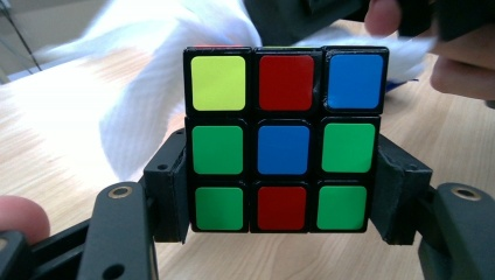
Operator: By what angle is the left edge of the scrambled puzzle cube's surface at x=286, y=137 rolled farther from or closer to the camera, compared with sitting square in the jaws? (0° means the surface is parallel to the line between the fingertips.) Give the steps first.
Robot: Normal (right, down, forward): x=-0.03, y=0.21, z=-0.98
Line between the fingertips: x=1.00, y=0.00, z=0.00
Result: farther by 2°
